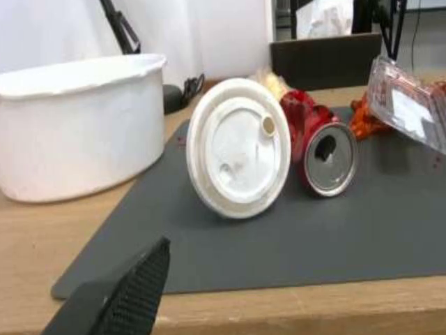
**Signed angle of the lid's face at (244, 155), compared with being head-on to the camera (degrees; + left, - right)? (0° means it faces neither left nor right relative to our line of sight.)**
-10

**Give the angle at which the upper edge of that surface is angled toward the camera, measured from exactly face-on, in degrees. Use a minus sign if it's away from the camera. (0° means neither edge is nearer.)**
0

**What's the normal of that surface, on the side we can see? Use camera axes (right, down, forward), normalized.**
x=0.11, y=0.02, z=-0.99

